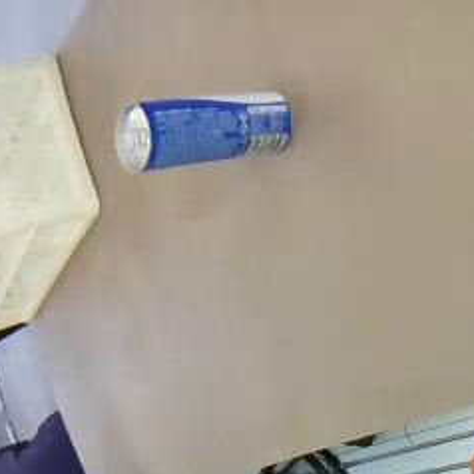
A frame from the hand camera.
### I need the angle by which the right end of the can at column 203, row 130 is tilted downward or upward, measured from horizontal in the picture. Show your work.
Ends: right column 291, row 123; left column 115, row 141
Result: Upward by 6°

